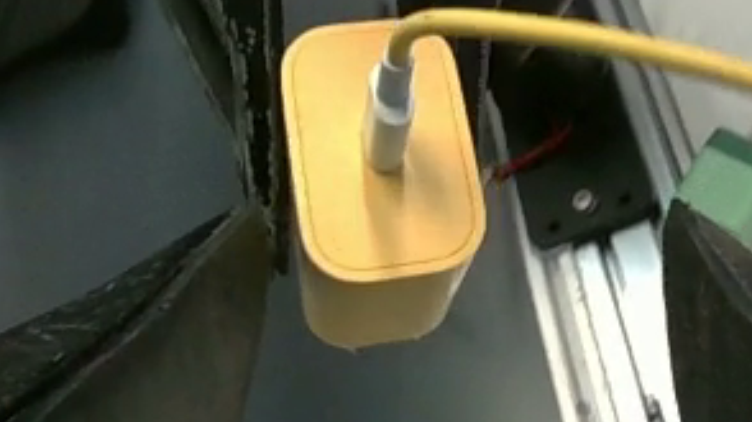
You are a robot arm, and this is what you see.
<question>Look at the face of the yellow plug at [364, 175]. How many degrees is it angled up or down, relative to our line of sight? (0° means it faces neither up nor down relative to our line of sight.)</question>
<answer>up by 23°</answer>
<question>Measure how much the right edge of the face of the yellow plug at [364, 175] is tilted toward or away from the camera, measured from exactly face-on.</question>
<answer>away by 3°</answer>
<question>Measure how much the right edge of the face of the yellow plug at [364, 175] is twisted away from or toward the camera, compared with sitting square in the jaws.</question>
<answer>away by 10°</answer>
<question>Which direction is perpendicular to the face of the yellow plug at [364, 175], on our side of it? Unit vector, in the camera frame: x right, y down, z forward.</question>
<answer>[0.05, -0.36, -0.93]</answer>
